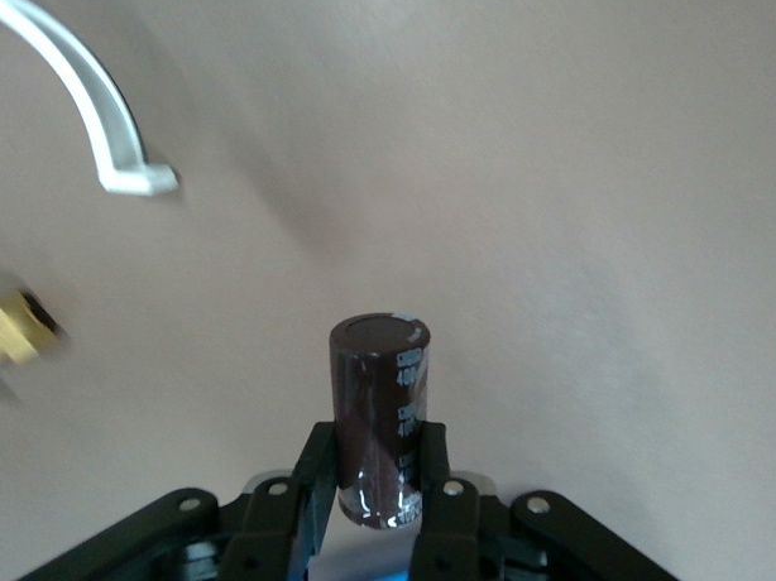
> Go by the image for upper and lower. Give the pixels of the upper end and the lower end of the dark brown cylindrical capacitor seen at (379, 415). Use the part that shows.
(382, 313) and (377, 528)
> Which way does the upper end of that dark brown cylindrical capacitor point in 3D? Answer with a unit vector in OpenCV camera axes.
[0.03, -0.96, -0.28]
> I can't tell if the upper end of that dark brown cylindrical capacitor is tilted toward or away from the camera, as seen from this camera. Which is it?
toward the camera
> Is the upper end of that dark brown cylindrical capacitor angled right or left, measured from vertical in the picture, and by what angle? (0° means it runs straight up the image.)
1 degree right
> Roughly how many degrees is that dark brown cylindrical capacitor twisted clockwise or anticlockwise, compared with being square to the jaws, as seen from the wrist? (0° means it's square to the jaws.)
3 degrees clockwise
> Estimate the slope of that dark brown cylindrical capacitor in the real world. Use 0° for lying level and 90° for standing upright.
5 degrees
